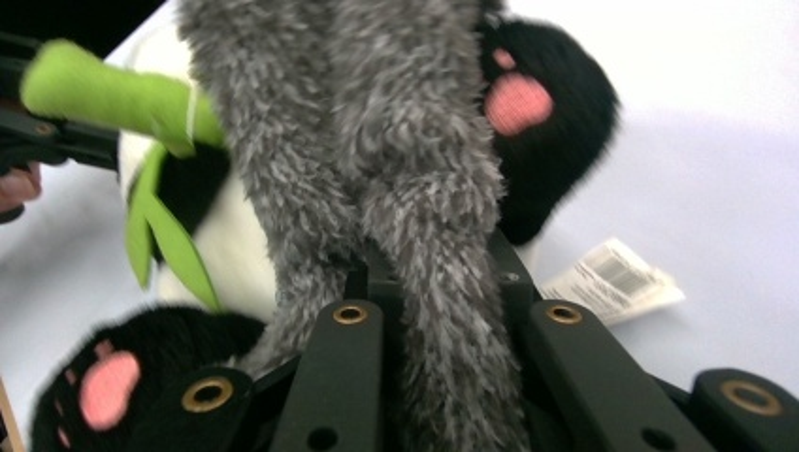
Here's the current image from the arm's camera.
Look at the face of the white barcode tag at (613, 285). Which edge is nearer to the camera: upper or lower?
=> Lower.
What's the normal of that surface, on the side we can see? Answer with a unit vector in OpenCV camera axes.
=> (-0.32, -0.45, -0.83)
